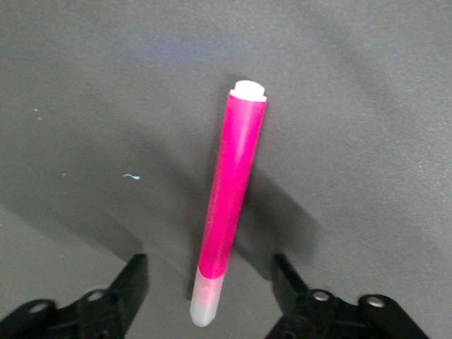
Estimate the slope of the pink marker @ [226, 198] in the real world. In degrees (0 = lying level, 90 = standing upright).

1°

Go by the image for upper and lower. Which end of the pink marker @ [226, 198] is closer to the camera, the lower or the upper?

Upper

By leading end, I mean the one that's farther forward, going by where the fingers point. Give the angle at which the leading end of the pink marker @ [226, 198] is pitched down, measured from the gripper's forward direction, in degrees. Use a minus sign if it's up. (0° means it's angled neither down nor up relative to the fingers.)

72

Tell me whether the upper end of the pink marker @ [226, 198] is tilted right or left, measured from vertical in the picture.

Right

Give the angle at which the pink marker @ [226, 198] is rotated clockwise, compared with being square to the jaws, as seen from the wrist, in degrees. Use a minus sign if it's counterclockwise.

12

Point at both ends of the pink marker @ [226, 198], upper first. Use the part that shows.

[250, 81] and [200, 326]

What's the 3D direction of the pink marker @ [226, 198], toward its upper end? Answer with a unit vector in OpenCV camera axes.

[0.18, -0.91, -0.38]

